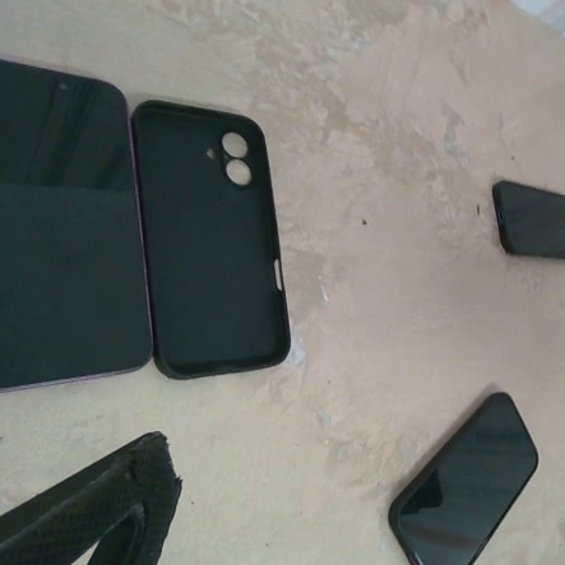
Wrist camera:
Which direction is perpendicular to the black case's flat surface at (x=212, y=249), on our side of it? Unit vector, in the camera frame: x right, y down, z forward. (0.49, -0.23, -0.84)
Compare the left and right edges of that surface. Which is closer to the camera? The left edge
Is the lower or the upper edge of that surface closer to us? The lower edge
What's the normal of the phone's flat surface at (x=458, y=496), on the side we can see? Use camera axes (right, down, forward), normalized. (0.48, -0.23, -0.85)
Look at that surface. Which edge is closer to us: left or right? The left edge
